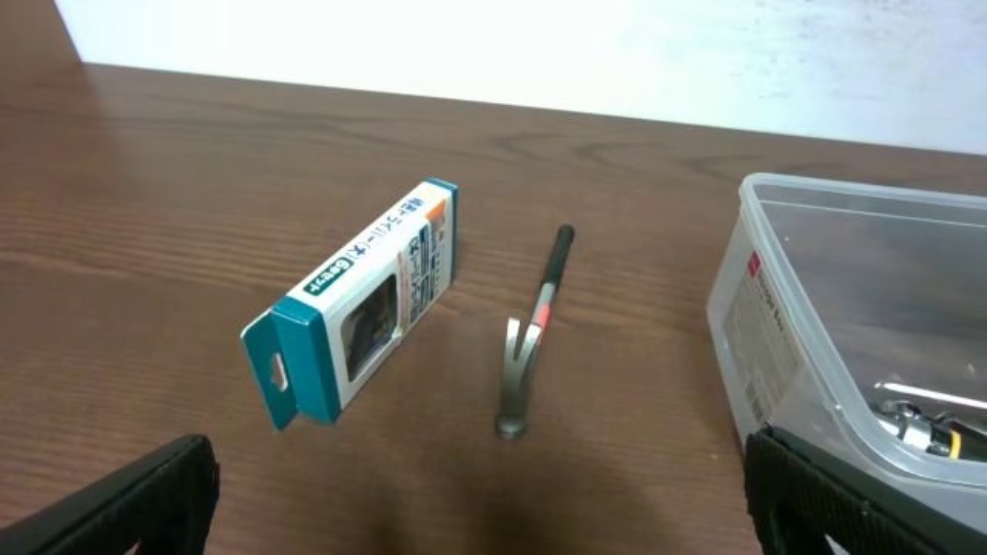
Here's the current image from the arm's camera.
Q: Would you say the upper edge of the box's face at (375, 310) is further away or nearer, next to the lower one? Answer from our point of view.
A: nearer
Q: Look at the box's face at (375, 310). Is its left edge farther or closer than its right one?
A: closer
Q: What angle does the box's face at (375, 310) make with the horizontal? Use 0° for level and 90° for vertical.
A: 88 deg
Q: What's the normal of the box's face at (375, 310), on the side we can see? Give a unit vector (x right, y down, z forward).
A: [0.89, 0.36, -0.28]
